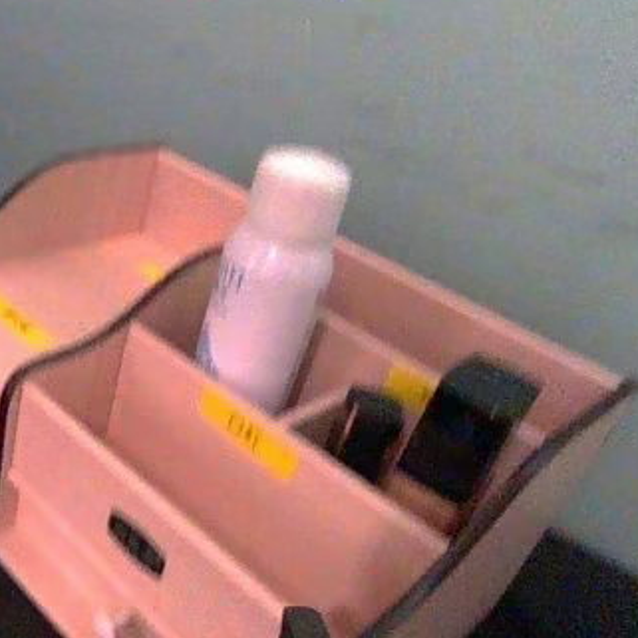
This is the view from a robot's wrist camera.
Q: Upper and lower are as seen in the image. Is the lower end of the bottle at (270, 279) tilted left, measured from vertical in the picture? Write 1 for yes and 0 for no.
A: 1
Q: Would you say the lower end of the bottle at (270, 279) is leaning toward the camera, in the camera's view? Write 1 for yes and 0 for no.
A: 0
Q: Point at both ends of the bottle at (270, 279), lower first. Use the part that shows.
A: (229, 400) and (313, 151)
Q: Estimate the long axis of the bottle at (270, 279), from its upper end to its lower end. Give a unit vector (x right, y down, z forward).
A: [-0.32, 0.88, 0.36]
